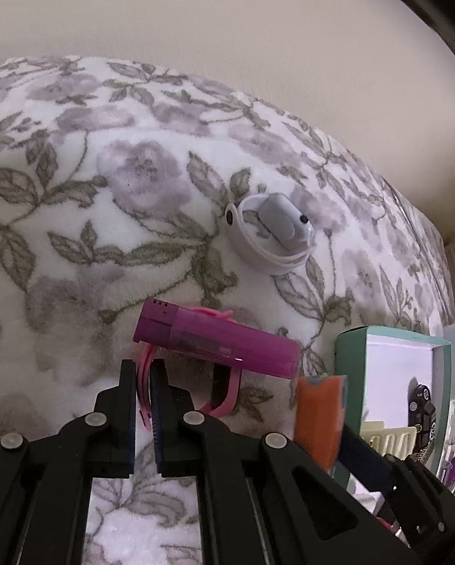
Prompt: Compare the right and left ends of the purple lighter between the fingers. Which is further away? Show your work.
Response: Ends: right [299, 363]; left [138, 318]
Axis, left to right (right, down, forward): x=0.91, y=0.30, z=0.30
Result: Right

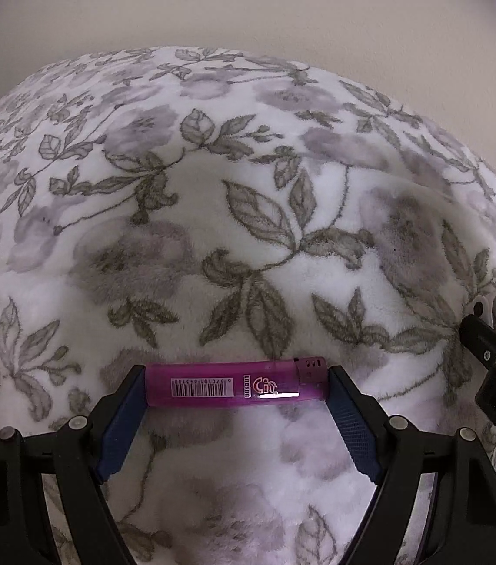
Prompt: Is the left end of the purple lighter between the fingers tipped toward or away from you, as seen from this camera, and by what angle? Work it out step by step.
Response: Ends: left [145, 385]; right [327, 377]
Axis, right to left (right, down, forward): x=-1.00, y=0.04, z=-0.07
Result: 1° toward

